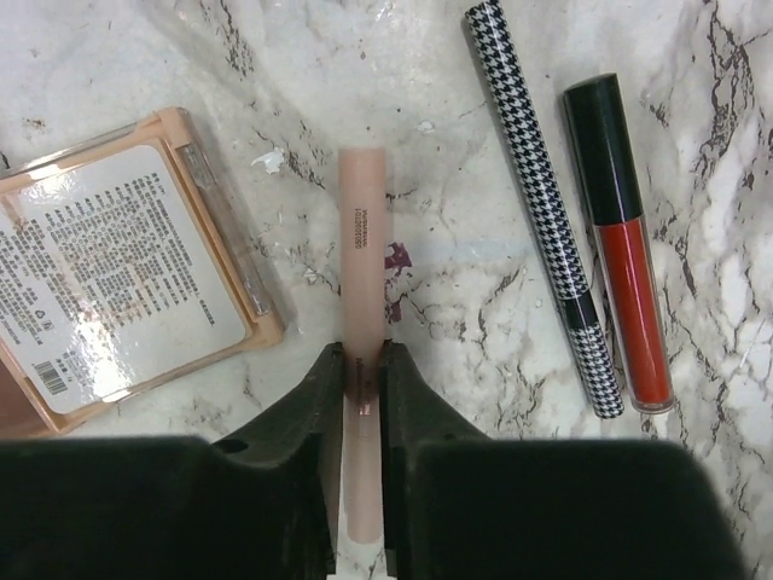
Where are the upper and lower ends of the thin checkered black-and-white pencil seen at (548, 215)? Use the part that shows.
(480, 4) and (611, 417)
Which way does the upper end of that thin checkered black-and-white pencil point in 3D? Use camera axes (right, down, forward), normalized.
[-0.39, -0.88, -0.26]
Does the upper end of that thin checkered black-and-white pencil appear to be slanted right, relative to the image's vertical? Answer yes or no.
No.
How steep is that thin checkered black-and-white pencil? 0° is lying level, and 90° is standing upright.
1 degree.
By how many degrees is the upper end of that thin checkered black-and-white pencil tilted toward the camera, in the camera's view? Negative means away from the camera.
17
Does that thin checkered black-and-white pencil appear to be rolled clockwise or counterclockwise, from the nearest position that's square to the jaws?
Counterclockwise.
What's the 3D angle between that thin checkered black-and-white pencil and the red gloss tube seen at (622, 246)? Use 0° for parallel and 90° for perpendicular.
3 degrees.
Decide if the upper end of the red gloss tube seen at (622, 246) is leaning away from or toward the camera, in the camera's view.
Toward the camera.
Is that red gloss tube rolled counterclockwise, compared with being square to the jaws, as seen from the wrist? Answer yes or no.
Yes.
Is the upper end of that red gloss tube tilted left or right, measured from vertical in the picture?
Left.
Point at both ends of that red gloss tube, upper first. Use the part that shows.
(586, 81) and (657, 412)
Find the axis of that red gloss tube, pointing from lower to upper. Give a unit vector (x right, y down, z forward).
[-0.34, -0.90, -0.27]
